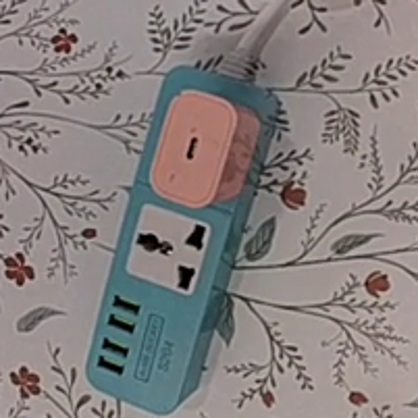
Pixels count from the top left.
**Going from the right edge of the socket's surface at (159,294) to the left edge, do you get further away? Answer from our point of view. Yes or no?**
yes

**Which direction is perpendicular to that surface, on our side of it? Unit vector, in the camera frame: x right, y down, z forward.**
x=-0.27, y=0.06, z=-0.96

